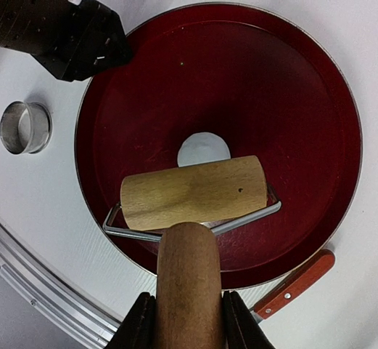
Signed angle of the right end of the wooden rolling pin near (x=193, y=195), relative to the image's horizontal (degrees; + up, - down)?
11
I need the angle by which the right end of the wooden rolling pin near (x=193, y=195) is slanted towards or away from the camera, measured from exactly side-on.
Towards by 3°.
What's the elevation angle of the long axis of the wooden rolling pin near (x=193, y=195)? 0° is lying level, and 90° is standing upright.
8°.
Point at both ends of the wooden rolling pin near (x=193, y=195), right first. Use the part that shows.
(x=265, y=181) and (x=122, y=208)
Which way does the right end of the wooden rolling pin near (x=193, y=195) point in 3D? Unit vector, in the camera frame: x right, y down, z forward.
(0.98, -0.19, -0.05)
